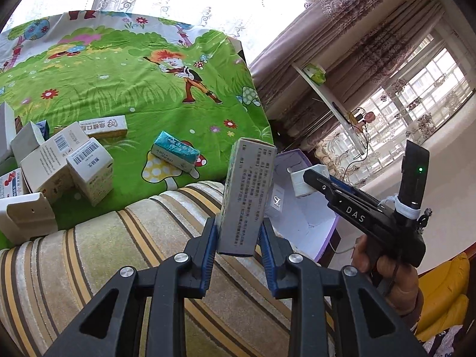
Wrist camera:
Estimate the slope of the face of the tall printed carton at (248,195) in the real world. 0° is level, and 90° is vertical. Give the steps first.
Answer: Normal (right, down, forward): x=0.13, y=0.04, z=-0.99
Up: x=0.54, y=-0.47, z=-0.70
Result: 42 deg
